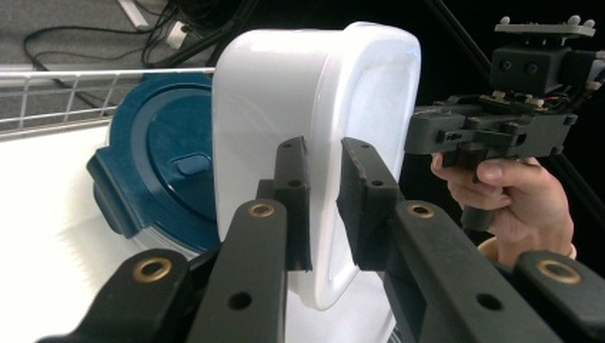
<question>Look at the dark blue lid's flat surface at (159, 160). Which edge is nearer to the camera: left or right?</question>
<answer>left</answer>
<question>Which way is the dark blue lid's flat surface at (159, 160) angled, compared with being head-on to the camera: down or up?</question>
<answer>up</answer>
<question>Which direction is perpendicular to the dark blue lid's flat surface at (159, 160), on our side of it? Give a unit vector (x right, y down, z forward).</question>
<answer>[0.61, -0.48, -0.63]</answer>
